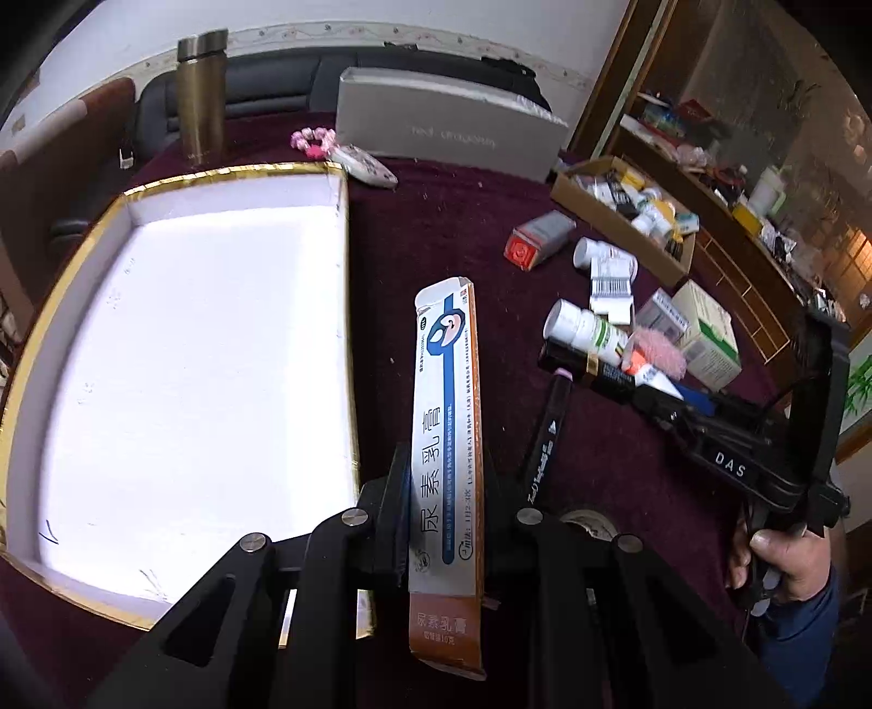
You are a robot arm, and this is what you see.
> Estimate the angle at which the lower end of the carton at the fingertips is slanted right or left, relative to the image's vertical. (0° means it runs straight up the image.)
1 degree left
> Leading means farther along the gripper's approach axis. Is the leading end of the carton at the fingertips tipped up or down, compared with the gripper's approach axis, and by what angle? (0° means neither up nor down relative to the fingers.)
39 degrees up
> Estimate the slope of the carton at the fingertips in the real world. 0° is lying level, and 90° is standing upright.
2 degrees
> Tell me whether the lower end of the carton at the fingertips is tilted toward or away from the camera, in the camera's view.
toward
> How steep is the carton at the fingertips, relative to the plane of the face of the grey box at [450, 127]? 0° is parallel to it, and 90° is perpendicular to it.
78 degrees
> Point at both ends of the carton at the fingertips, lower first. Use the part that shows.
[441, 679] and [447, 277]
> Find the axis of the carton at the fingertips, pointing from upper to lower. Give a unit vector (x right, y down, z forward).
(-0.03, 0.78, -0.62)
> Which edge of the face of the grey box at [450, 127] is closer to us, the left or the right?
left
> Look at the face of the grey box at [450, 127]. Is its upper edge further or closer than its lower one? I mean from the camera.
closer
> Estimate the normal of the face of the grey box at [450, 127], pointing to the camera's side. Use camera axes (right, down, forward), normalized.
(0.17, 0.82, -0.54)
